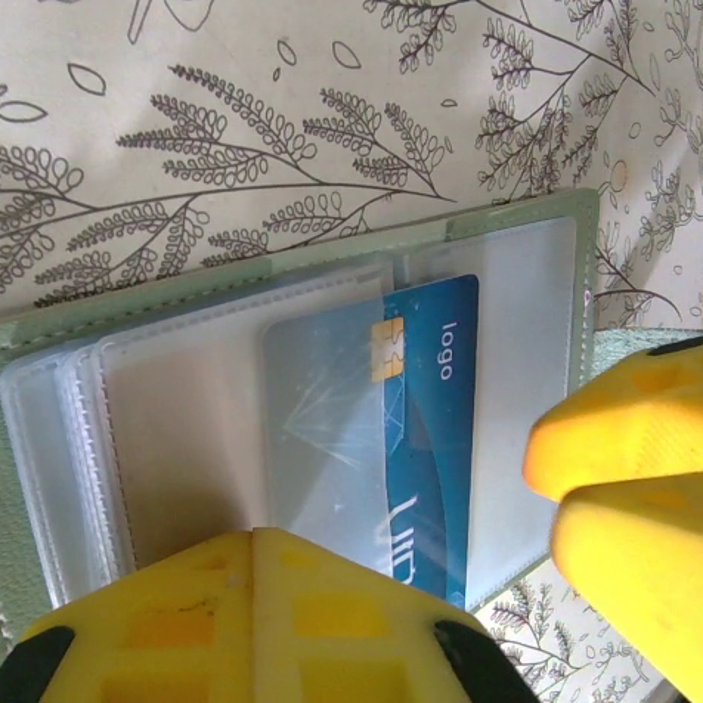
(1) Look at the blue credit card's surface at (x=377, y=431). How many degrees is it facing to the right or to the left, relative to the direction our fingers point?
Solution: 34° to the right
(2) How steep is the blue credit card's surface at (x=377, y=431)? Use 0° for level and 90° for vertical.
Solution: 3°
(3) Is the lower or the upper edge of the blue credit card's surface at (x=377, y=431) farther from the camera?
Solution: the lower edge
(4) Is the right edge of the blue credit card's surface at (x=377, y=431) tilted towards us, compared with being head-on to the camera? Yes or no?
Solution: no
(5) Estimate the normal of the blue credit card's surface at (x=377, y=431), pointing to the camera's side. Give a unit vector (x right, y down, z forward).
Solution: (0.68, 0.15, -0.72)
